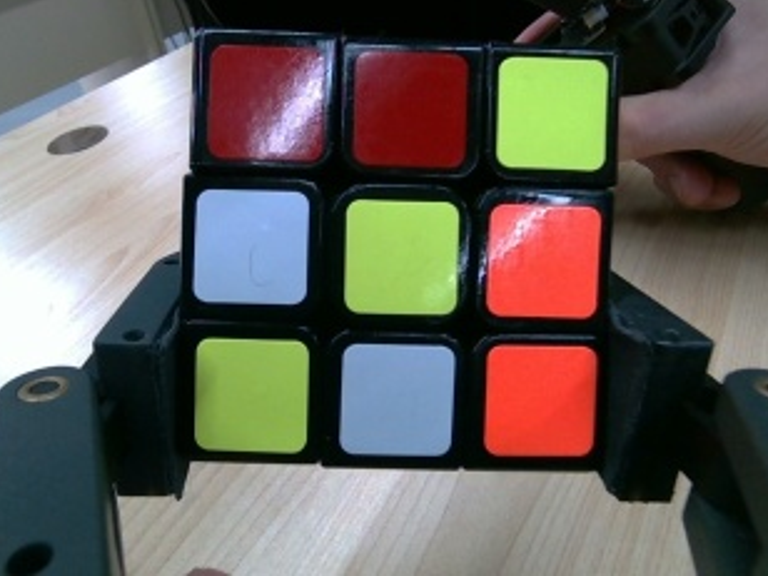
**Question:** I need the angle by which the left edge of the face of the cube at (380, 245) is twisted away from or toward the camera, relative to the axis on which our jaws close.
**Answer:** 0 degrees.

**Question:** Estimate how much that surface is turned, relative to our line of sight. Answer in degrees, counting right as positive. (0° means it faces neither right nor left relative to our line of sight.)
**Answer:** 7

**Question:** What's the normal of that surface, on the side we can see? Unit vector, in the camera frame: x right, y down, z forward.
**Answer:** [0.12, 0.05, -0.99]

